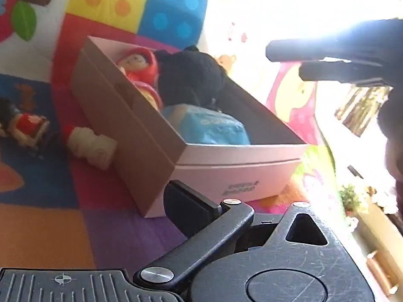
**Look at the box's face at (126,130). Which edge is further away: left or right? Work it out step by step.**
Normal (right, down, forward): [-0.68, -0.02, -0.74]
Result: The left edge

